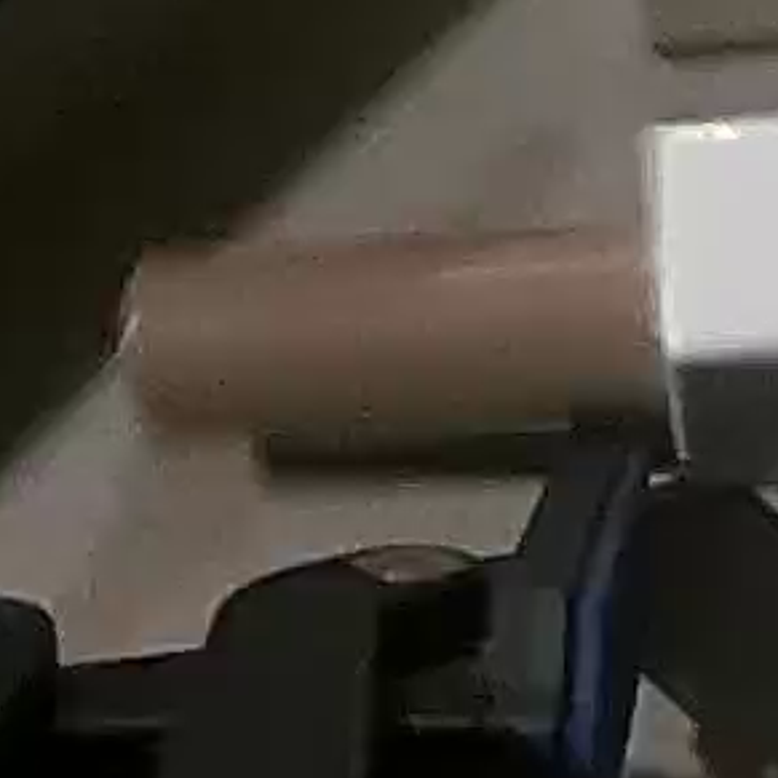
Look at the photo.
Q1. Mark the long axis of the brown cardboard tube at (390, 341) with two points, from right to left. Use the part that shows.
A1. (660, 333) and (121, 345)

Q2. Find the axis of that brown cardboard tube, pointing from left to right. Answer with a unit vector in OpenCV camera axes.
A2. (0.96, -0.02, -0.29)

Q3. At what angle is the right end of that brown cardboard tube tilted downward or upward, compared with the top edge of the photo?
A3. 1 degree up.

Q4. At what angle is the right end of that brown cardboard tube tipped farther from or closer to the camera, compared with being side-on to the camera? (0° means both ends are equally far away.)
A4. 17 degrees closer.

